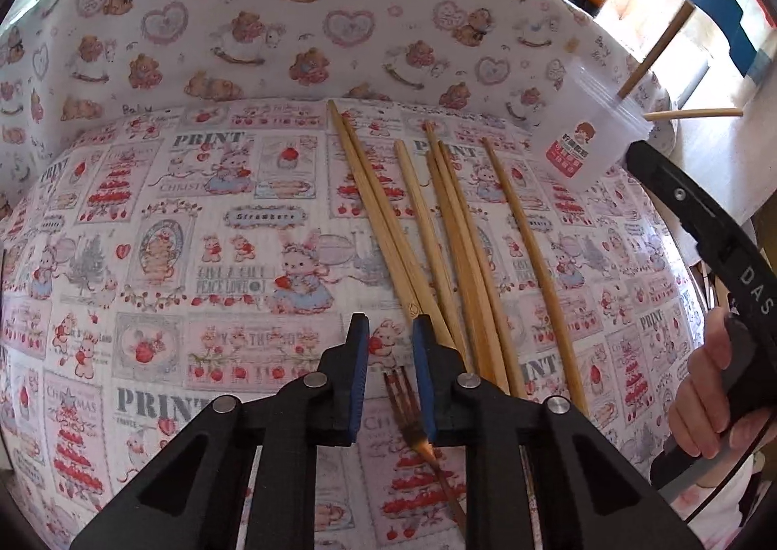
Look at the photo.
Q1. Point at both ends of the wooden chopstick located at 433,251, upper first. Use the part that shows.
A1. 398,139 and 463,363

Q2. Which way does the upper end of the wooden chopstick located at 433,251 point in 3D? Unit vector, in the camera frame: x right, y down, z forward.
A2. (-0.18, -0.90, 0.40)

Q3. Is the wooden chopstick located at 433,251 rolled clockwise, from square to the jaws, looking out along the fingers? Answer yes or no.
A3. No.

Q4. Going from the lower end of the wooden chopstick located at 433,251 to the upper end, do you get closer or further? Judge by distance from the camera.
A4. Further.

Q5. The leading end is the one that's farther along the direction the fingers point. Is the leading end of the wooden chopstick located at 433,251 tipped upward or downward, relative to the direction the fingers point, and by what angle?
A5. 45 deg up.

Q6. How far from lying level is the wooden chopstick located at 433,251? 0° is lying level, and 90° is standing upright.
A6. 0 deg.

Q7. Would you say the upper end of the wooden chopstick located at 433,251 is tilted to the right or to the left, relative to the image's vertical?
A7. Left.

